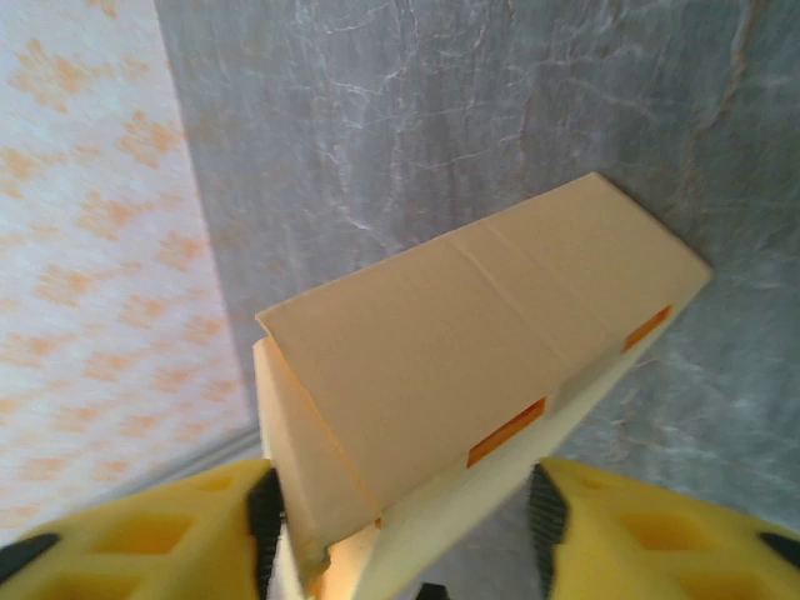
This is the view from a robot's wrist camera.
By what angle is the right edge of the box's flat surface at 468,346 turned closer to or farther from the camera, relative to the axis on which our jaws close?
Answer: 7° farther
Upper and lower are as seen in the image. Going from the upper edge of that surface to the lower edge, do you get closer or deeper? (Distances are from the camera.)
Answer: closer
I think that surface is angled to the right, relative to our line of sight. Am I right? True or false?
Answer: true
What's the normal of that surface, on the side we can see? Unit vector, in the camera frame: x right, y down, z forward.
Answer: x=0.12, y=-0.58, z=-0.81
